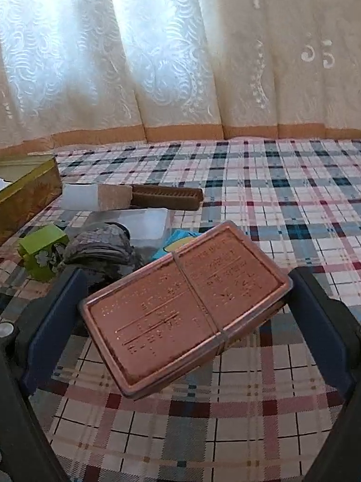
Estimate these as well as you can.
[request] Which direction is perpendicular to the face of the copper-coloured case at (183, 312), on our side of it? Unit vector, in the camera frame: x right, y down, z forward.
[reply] x=-0.05, y=-0.59, z=-0.80
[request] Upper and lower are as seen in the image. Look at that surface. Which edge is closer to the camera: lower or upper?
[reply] the lower edge
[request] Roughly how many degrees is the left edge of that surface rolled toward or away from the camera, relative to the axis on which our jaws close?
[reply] away from the camera by 2°
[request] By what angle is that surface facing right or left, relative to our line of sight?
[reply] left by 3°
